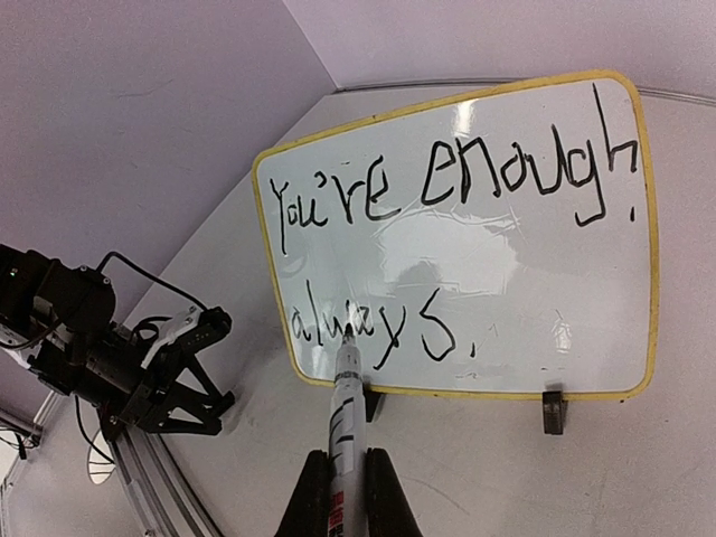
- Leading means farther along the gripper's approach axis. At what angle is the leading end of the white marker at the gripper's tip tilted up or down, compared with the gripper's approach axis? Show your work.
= Ends: upper (349, 323); lower (346, 536)
Axis, lower to upper (right, down, forward): x=-0.01, y=-0.46, z=0.89
Fingers: x=-0.02, y=-0.44, z=0.90
Result: Up by 1 deg.
